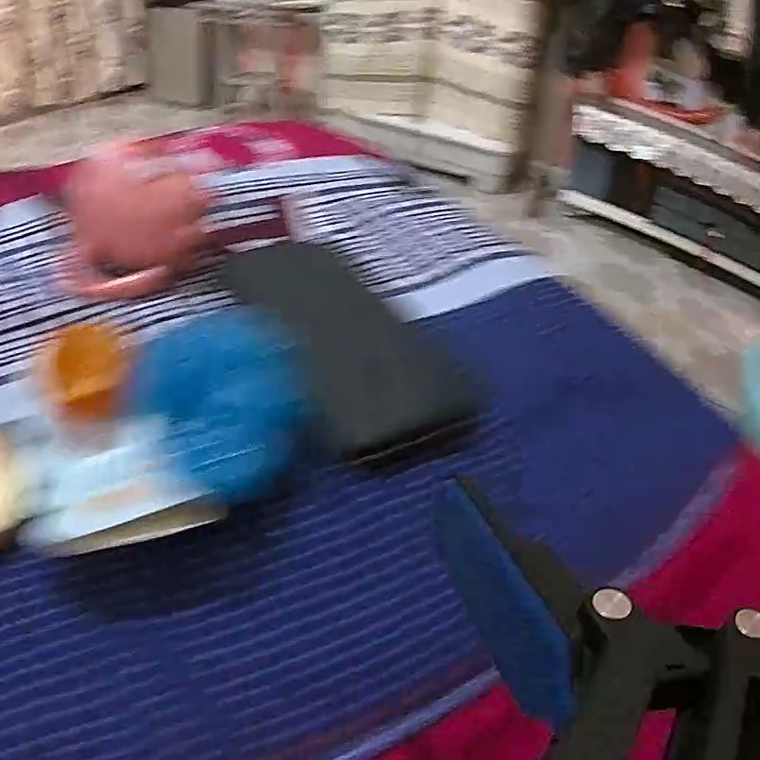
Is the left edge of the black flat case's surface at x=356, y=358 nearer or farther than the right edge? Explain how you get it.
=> Normal (right, down, forward): x=0.17, y=-0.73, z=-0.67
Result: Nearer.
